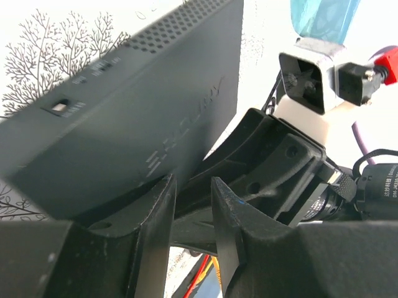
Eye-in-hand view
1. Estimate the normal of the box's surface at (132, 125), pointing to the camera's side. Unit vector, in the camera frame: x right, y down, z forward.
(0.86, 0.33, -0.38)
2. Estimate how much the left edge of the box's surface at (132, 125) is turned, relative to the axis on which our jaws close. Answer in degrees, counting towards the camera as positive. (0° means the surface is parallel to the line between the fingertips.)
59
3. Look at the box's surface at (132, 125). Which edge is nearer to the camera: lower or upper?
upper
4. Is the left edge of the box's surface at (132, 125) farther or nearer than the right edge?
nearer
